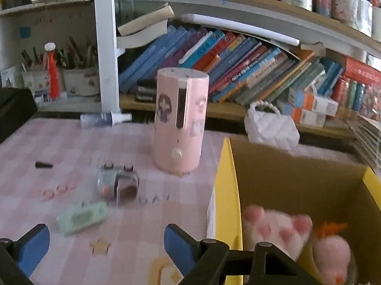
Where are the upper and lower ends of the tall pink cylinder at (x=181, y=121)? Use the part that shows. (x=182, y=67) and (x=177, y=175)
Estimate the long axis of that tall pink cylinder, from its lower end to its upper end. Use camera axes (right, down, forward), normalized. [0.08, -0.89, -0.44]
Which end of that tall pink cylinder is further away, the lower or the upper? lower
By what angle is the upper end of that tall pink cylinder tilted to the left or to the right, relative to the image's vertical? 2° right
